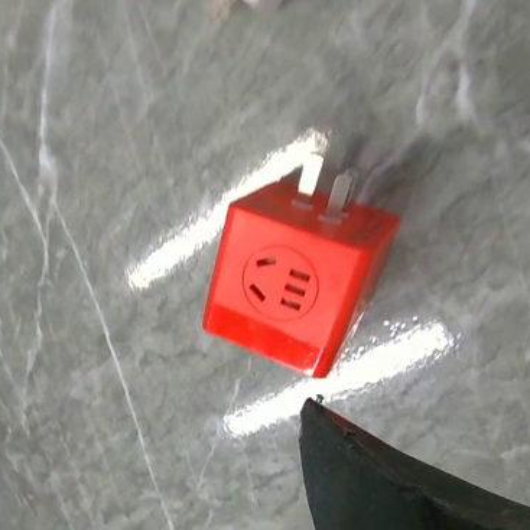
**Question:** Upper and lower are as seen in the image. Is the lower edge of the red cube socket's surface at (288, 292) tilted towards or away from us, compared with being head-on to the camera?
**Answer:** Away

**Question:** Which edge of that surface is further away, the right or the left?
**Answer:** Left

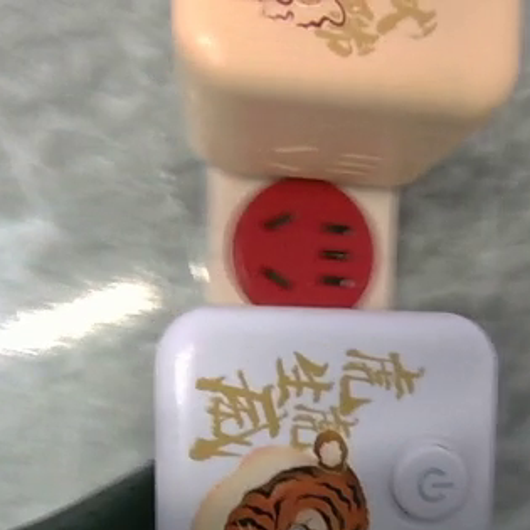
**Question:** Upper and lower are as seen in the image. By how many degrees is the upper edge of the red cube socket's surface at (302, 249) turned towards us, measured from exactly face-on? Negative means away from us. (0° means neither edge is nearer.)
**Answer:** -8

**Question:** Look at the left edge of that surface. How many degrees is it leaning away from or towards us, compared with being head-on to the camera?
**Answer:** Towards by 7°

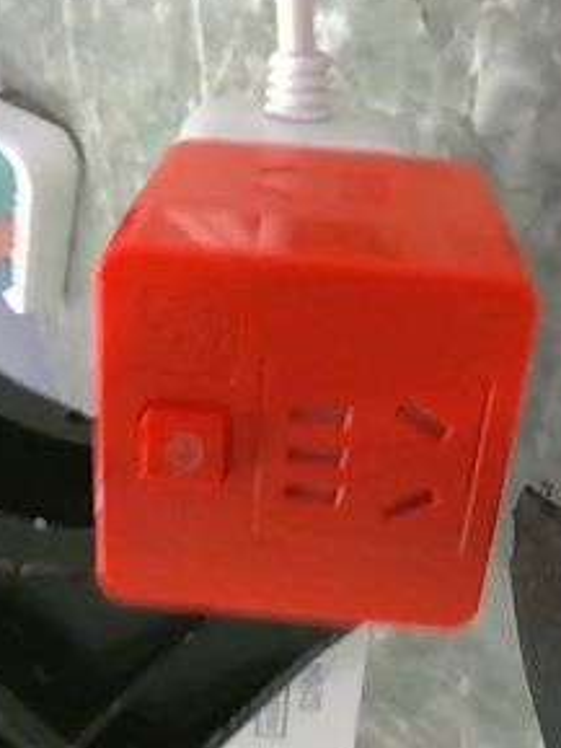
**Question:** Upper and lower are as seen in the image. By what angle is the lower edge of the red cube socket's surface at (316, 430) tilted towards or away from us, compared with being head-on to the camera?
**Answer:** Away by 26°

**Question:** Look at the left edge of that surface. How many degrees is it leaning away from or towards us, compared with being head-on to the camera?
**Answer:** Away by 2°

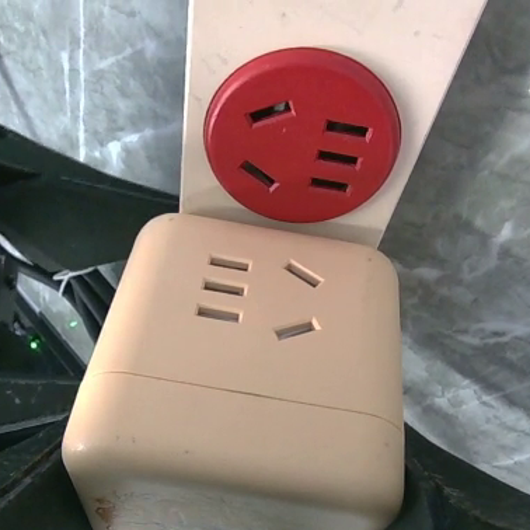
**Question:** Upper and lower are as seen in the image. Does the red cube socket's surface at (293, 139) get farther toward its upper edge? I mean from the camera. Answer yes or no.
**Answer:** No

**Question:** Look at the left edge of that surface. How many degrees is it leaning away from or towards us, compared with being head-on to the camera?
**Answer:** Away by 4°

